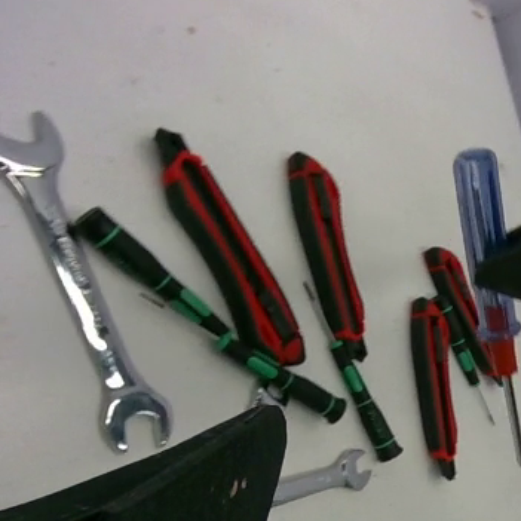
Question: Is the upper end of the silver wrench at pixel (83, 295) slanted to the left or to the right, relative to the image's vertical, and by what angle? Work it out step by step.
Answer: Ends: upper (4, 114); lower (150, 450)
Result: 23° left.

